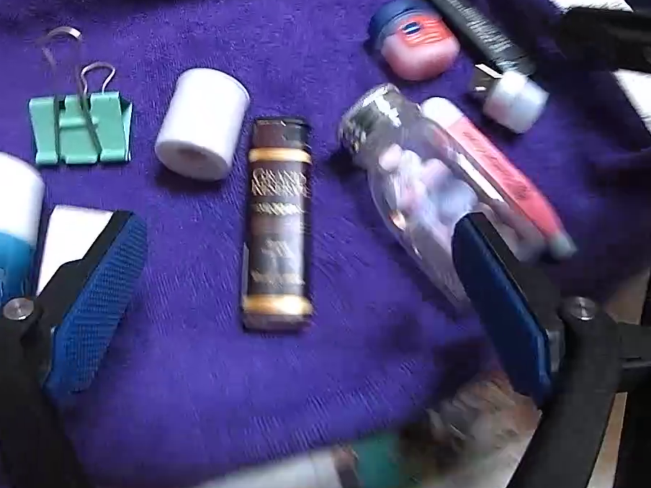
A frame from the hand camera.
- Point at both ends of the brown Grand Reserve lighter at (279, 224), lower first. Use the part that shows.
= (277, 330) and (281, 116)
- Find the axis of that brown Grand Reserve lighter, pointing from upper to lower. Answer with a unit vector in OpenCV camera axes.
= x=0.02, y=0.96, z=-0.27
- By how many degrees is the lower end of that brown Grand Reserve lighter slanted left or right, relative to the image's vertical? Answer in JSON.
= {"direction": "left", "degrees": 1}
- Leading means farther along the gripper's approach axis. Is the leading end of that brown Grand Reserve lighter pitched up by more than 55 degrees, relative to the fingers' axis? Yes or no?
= no
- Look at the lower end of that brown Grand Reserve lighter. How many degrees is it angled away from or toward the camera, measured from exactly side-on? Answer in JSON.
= {"direction": "toward", "degrees": 20}
